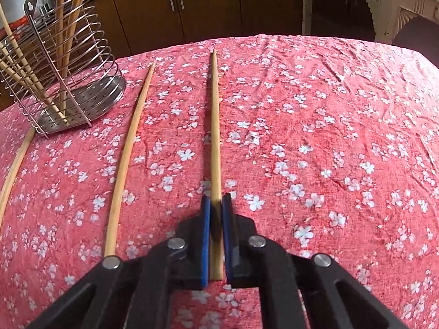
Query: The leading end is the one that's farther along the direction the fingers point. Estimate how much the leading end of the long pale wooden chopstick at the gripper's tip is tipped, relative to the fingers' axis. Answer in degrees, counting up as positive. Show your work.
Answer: Ends: upper <214, 49>; lower <217, 280>
Axis, lower to upper (right, down, forward): (-0.02, -0.81, 0.58)
Fingers: (-0.02, -0.32, 0.95)
Result: 36
